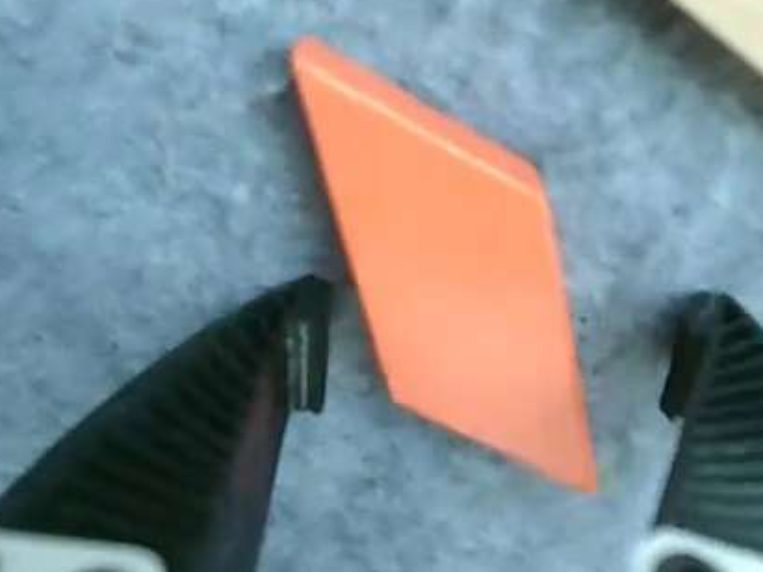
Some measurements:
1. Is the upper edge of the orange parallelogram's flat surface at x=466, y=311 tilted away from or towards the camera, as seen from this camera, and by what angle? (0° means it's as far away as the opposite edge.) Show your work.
Normal (right, down, forward): (-0.01, 0.55, -0.84)
Result: towards by 35 degrees
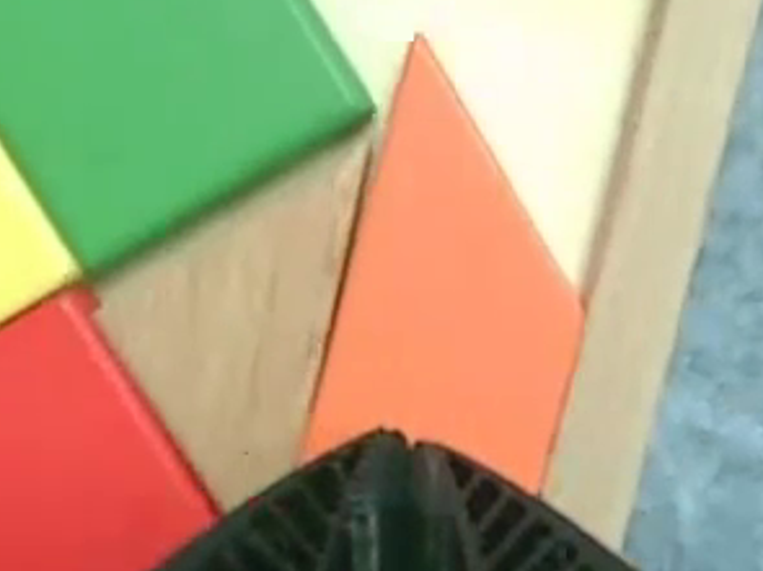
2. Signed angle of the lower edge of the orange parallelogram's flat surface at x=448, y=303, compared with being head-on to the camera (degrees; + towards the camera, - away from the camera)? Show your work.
Normal (right, down, forward): (-0.06, 0.07, -1.00)
Result: -5
